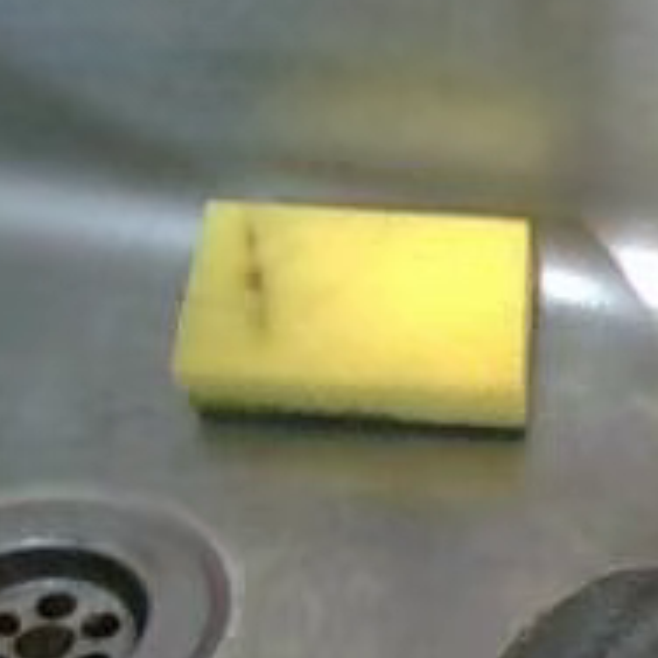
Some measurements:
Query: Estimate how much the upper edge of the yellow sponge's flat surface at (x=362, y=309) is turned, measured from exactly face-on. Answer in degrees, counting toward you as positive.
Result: -32
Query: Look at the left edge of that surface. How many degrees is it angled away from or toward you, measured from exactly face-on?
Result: Away by 5°
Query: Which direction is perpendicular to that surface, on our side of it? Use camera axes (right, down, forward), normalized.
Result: (-0.10, -0.51, -0.85)
